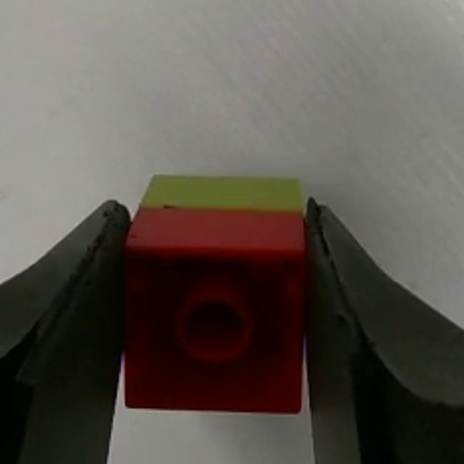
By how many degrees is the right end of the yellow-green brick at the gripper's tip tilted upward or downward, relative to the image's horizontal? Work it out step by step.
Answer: Ends: right (304, 197); left (142, 190)
Result: 3° downward
